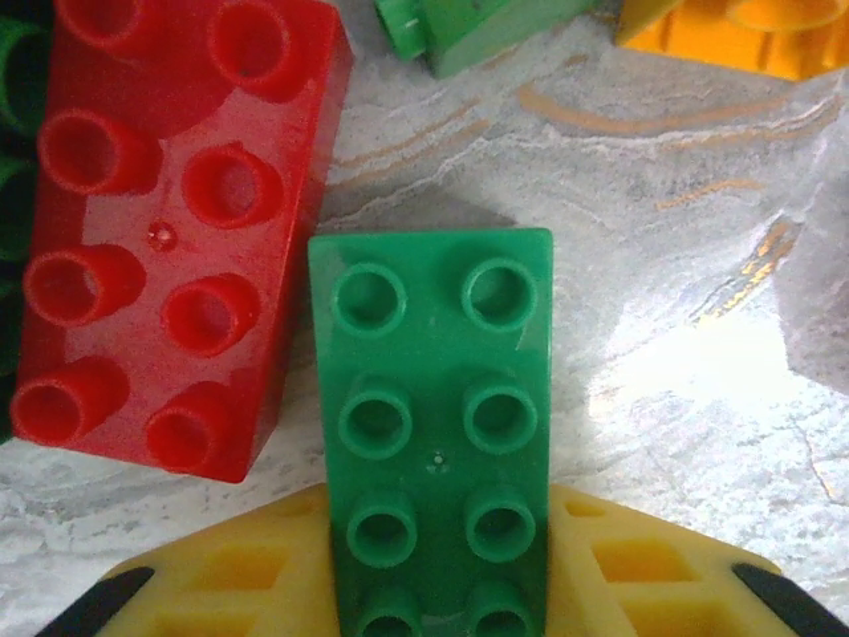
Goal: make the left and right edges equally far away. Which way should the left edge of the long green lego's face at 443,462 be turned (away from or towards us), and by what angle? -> turn it 4 deg away from us
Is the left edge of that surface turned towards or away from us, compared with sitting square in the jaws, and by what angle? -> 3 deg towards us
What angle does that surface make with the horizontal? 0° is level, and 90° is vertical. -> 1 deg
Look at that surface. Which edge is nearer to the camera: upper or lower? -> the upper edge
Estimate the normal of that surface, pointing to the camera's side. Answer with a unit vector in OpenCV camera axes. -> x=0.02, y=0.20, z=-0.98
